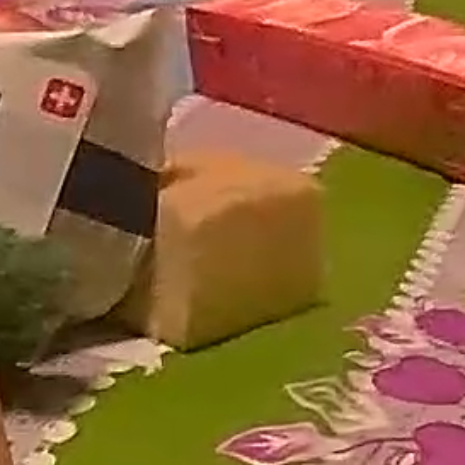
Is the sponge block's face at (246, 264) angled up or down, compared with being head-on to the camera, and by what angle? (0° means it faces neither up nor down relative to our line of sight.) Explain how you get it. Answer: Normal (right, down, forward): x=0.66, y=-0.02, z=-0.75
Result: 0°
